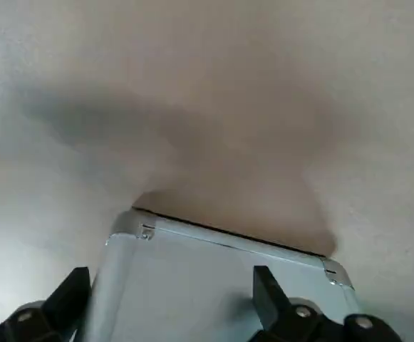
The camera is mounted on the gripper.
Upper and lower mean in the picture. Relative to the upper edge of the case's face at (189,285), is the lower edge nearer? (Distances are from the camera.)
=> yep
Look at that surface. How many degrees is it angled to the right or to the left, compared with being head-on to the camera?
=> right by 20°
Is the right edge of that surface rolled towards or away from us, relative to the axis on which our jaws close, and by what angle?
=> away by 19°
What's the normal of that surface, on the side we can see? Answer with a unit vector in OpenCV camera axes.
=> x=0.36, y=-0.63, z=-0.68
